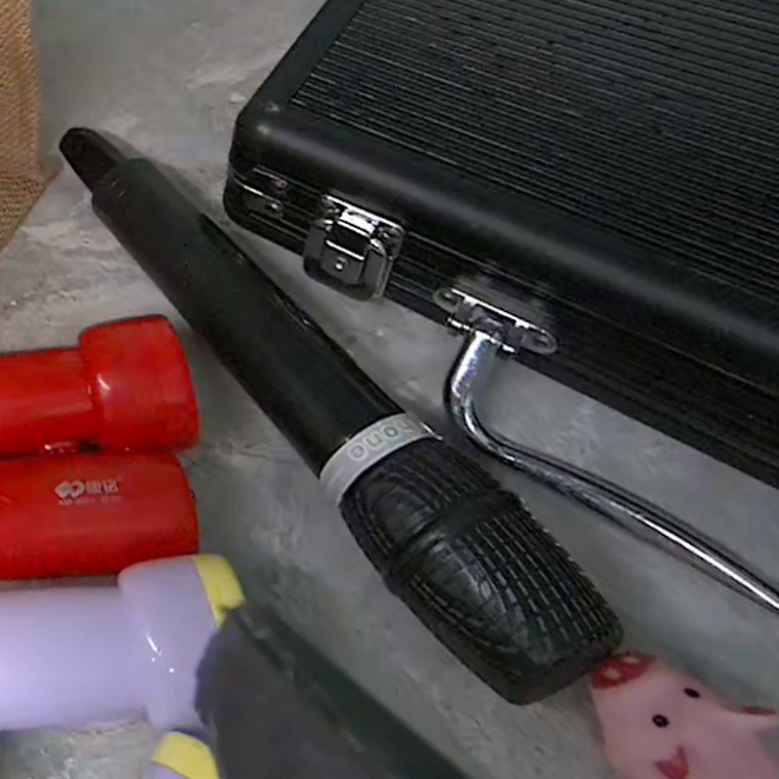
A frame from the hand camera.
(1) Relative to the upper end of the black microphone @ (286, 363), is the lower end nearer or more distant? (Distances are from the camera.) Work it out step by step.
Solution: Ends: lower (579, 682); upper (71, 128)
Axis, upper to lower (right, down, forward): (0.62, 0.70, -0.36)
Result: Nearer.
